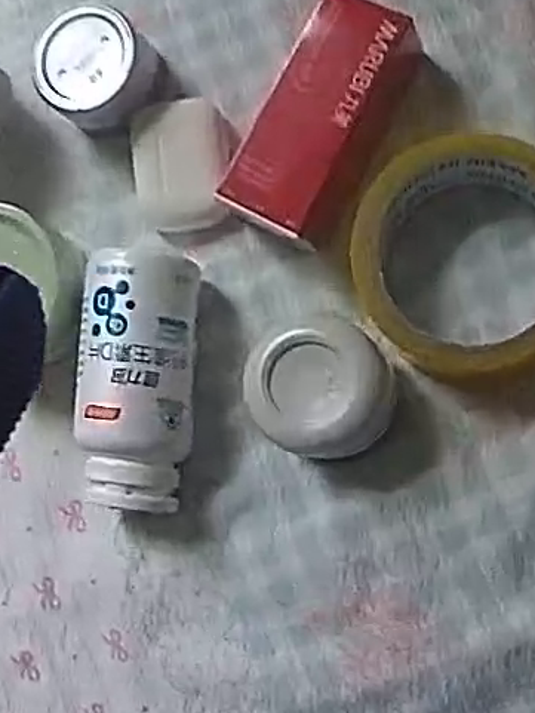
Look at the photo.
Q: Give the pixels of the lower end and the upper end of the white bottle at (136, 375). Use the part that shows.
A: (131, 513) and (145, 237)
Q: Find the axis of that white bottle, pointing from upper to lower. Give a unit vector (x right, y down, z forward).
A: x=-0.04, y=1.00, z=-0.08
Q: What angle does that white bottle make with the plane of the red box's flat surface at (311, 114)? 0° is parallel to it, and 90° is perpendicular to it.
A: 1 degree
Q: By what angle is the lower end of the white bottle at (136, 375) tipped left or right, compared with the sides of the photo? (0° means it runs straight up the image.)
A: Left by 3 degrees
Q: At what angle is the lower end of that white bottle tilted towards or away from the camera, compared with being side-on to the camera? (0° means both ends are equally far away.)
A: Towards the camera by 3 degrees
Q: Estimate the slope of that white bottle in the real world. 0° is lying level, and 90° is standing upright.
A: 1 degree
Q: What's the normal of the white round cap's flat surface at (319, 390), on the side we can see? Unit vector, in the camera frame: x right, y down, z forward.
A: x=-0.33, y=-0.12, z=-0.94
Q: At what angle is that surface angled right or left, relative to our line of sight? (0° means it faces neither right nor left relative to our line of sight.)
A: Left by 16 degrees
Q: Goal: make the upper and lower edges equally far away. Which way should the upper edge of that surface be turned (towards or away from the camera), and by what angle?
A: Turn it towards the camera by 5 degrees
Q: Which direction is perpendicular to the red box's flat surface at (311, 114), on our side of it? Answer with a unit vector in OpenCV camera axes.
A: x=-0.29, y=-0.06, z=-0.96
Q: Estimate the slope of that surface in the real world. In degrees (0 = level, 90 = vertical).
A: 7 degrees
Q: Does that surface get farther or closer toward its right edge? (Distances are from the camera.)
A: Closer
